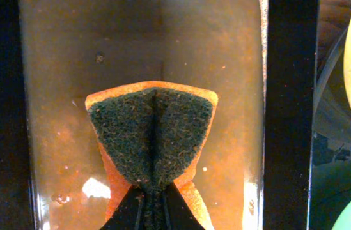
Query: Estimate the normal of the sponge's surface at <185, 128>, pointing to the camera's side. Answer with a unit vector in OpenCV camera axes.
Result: (0.11, -0.04, -0.99)
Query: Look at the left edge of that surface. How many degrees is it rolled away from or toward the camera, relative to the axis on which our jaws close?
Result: 0 degrees
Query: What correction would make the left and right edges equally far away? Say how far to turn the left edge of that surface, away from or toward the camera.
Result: turn it away from the camera by 9 degrees
